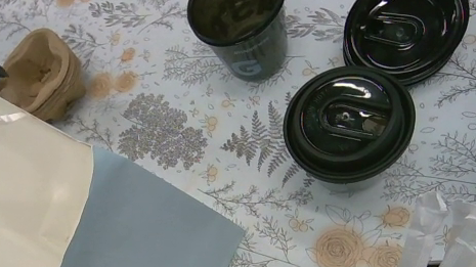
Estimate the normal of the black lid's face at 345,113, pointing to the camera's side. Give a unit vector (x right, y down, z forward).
[-0.24, -0.35, -0.91]
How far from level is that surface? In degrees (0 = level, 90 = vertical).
3°
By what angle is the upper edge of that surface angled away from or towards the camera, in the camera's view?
22° away from the camera
